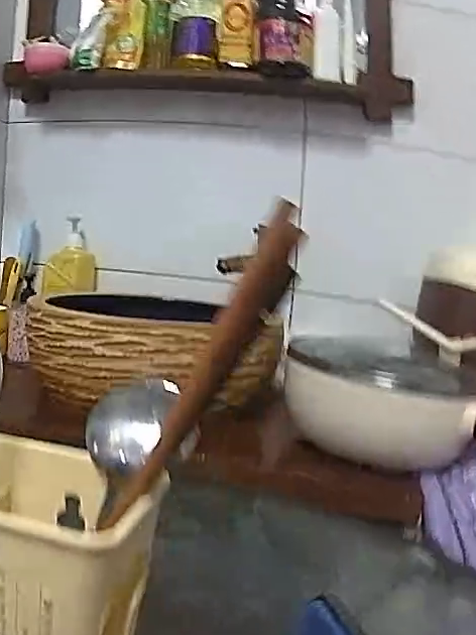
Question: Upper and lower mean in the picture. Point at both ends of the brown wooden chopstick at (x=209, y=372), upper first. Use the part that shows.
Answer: (x=301, y=208) and (x=112, y=533)

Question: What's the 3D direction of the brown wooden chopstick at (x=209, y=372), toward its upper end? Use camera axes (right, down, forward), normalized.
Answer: [0.50, -0.86, 0.06]

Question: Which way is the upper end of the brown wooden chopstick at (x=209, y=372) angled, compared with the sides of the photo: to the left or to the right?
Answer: to the right

